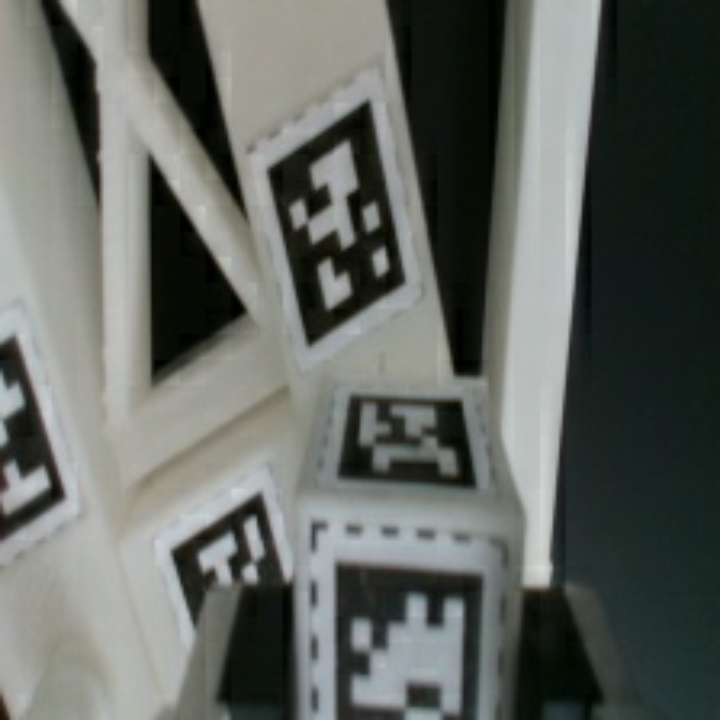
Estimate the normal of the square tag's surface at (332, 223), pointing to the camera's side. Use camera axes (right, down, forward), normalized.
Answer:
(-0.02, 0.29, -0.96)
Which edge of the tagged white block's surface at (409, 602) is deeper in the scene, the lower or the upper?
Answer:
Lower.
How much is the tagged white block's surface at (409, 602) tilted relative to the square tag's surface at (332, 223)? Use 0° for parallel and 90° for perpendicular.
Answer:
3°.
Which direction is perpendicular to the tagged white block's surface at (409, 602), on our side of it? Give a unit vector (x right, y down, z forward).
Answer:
(-0.05, 0.25, -0.97)
